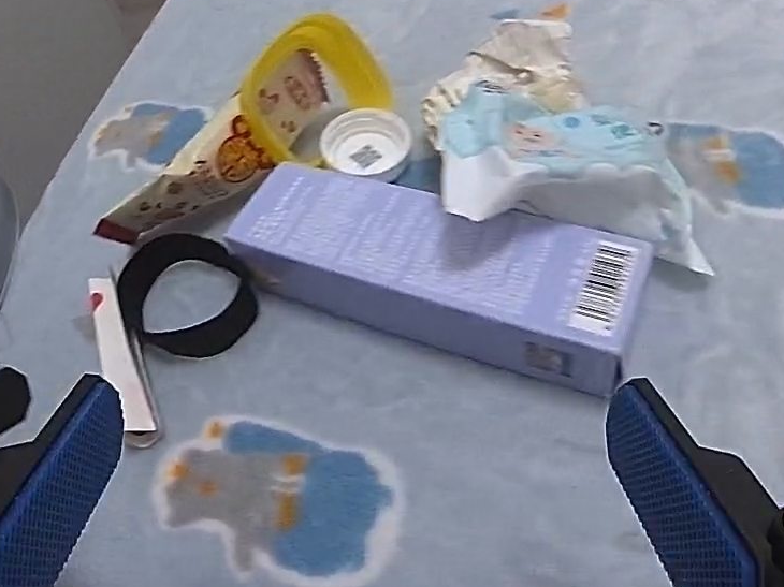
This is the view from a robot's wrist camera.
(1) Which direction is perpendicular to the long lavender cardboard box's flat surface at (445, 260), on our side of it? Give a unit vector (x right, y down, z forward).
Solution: x=-0.21, y=-0.56, z=-0.80
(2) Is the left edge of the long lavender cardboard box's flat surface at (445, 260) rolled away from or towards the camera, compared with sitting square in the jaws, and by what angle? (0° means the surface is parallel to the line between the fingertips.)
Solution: 14 deg away from the camera
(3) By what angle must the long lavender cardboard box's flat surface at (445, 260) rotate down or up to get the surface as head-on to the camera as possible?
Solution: turn it 37 deg down
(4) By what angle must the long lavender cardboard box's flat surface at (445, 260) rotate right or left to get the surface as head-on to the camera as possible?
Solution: turn it 11 deg right
